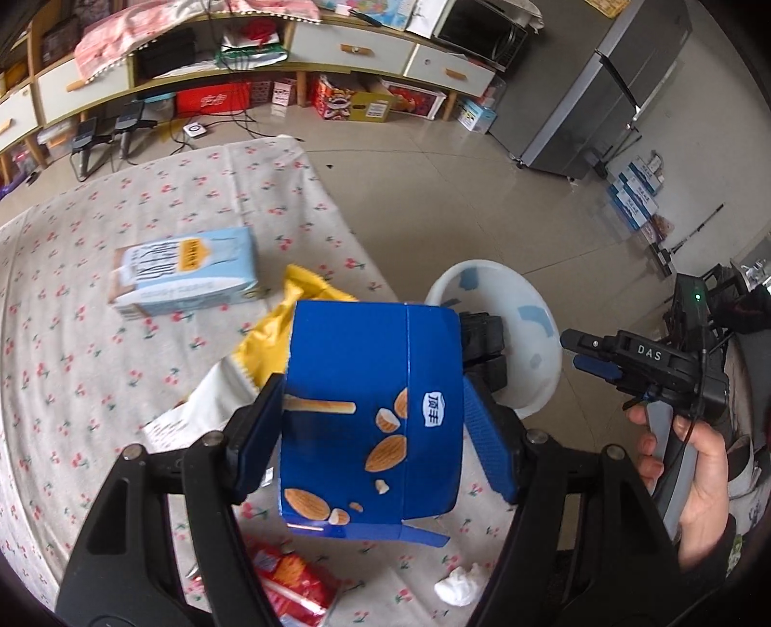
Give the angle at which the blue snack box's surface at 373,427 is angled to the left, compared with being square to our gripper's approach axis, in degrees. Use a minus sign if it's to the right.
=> -3
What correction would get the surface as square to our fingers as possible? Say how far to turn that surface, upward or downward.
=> Turn it downward by 40 degrees.
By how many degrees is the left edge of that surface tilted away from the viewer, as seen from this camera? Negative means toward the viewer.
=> -3
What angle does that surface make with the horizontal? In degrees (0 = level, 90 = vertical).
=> 15 degrees.
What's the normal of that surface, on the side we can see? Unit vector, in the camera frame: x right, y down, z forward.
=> x=0.09, y=-0.38, z=-0.92
